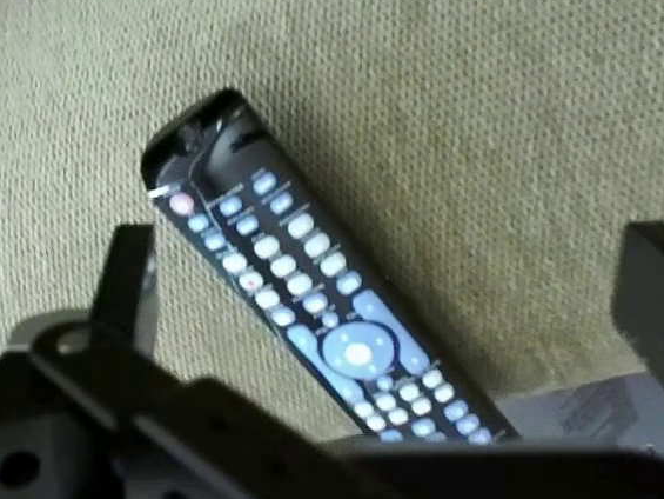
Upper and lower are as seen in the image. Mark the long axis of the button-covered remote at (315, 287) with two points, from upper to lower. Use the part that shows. (171, 122) and (476, 470)
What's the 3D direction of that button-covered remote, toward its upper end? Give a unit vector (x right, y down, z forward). (-0.58, -0.68, -0.45)
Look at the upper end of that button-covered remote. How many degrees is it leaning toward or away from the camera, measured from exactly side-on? toward by 30°
